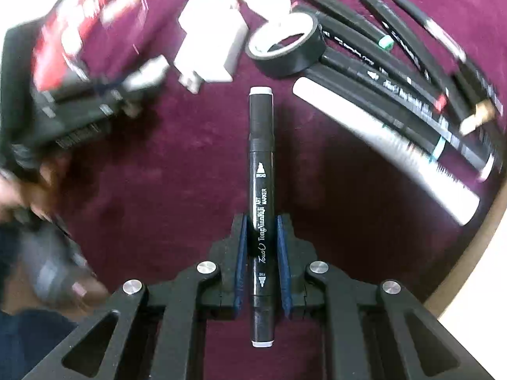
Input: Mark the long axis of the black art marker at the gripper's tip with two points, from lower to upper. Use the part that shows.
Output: 264,347 and 259,86
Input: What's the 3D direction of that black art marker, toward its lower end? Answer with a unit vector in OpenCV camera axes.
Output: x=0.02, y=1.00, z=-0.01
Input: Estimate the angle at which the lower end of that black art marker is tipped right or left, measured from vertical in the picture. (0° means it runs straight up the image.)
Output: right by 1°
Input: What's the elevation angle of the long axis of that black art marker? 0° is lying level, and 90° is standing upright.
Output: 8°
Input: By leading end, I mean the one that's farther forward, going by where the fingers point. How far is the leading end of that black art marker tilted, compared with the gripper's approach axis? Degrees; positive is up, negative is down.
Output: 68
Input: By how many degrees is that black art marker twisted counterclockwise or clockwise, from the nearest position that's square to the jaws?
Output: counterclockwise by 1°
